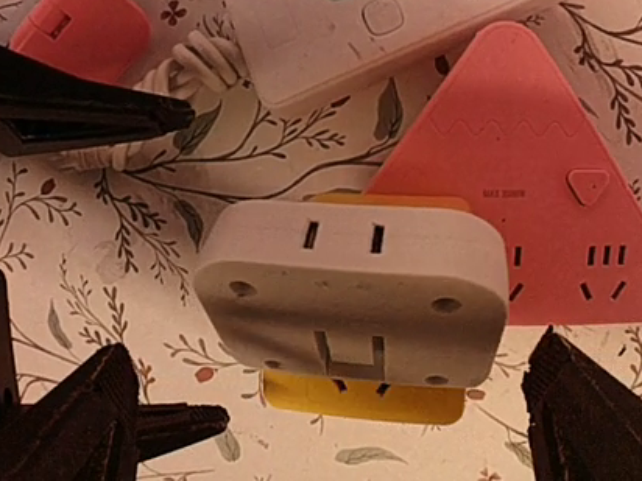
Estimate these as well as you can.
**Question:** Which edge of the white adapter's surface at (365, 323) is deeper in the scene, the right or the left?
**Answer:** the left edge

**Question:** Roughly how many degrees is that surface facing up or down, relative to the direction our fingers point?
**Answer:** 12° down

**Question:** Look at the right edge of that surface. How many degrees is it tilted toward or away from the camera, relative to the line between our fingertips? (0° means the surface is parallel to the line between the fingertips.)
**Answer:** 11° toward the camera

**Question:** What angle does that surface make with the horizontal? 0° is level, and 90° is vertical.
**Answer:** 49°

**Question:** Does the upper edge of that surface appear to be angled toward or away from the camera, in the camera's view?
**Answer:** toward the camera

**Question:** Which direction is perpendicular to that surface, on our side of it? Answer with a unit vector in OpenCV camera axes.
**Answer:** (-0.19, 0.78, -0.60)

